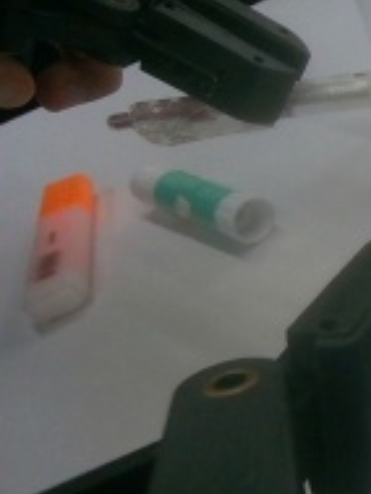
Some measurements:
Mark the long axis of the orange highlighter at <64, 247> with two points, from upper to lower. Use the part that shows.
<72, 174> and <57, 322>
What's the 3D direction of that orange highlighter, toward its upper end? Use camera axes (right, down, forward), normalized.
x=-0.08, y=-0.59, z=0.81
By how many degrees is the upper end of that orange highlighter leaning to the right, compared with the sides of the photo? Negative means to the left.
6
